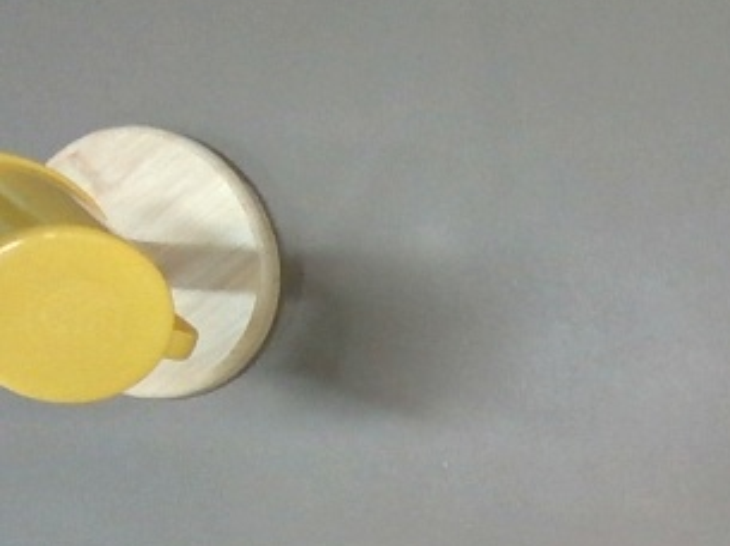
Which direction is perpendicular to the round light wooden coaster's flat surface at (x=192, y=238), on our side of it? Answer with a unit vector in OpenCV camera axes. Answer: x=-0.43, y=-0.15, z=-0.89
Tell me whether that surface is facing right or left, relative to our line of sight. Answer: Left.
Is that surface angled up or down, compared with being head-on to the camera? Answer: Up.
